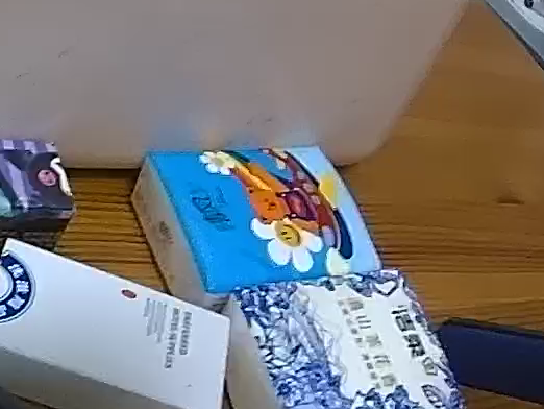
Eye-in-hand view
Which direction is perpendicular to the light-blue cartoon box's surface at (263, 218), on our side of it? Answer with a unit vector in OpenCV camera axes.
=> [0.44, -0.65, -0.62]
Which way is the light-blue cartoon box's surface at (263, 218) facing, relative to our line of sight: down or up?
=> up
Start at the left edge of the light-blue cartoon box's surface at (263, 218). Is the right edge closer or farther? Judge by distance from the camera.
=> farther
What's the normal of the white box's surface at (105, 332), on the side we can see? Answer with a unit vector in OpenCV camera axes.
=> [0.43, -0.68, -0.59]
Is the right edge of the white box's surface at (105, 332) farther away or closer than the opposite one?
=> farther away
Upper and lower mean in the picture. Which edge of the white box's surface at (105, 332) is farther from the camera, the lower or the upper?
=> upper
